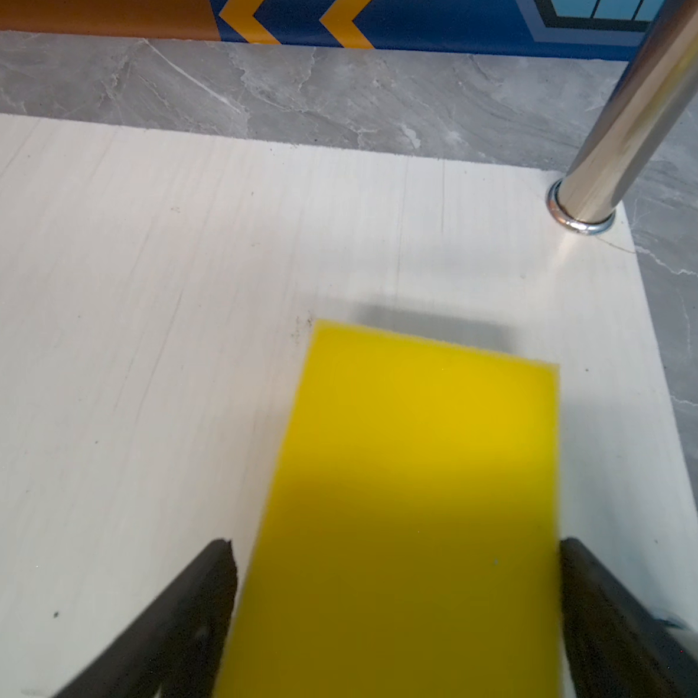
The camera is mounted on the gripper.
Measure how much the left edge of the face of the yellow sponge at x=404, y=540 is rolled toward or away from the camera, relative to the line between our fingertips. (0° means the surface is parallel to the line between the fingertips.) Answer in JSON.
{"direction": "toward", "degrees": 4}
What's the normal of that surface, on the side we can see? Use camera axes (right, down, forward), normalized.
(-0.04, -0.42, -0.91)
